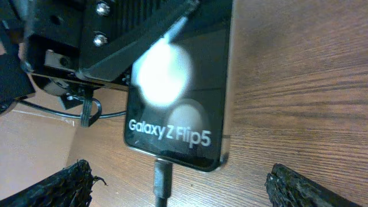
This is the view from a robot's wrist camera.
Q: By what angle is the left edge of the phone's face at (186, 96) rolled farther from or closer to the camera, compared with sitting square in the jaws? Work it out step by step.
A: Normal (right, down, forward): x=-0.57, y=-0.12, z=-0.82
Line between the fingertips: x=1.00, y=0.01, z=0.00
Result: 35° farther from the camera.
